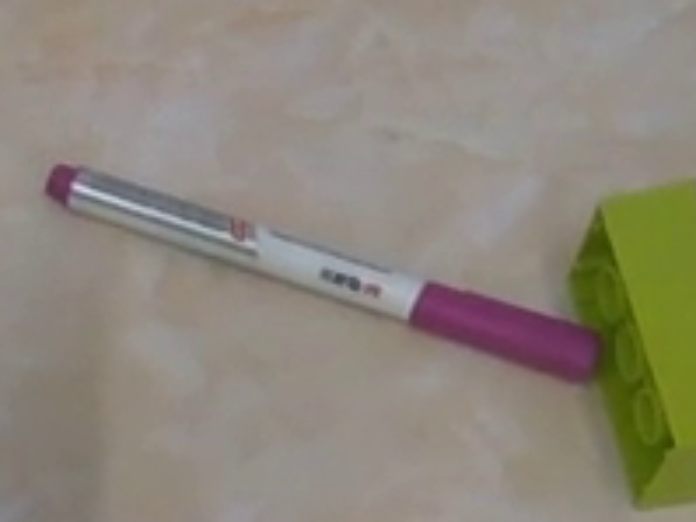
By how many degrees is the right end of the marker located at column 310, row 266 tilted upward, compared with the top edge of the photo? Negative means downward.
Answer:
-18
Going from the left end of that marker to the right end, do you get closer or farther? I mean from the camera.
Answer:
closer
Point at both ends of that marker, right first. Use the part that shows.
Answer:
column 599, row 361 and column 47, row 179
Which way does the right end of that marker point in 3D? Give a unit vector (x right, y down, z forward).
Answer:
x=0.92, y=0.36, z=-0.17
